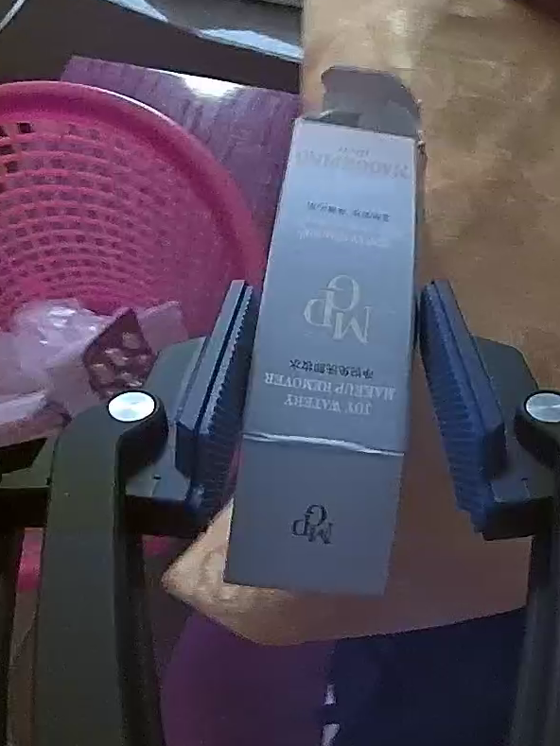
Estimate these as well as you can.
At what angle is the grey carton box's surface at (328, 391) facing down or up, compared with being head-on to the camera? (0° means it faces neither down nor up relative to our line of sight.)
9 deg up

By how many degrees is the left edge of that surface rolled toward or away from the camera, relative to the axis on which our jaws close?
4 deg toward the camera

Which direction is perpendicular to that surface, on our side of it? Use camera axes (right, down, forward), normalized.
x=0.00, y=-0.18, z=-0.98

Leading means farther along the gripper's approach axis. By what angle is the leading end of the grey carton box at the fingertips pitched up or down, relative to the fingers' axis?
42 deg up

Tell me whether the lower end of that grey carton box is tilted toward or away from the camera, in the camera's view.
toward the camera

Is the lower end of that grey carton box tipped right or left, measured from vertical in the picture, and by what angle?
8 deg left

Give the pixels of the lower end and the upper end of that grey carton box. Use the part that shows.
(301, 595) and (373, 73)

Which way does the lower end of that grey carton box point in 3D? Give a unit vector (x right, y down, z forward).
x=-0.16, y=0.97, z=-0.18

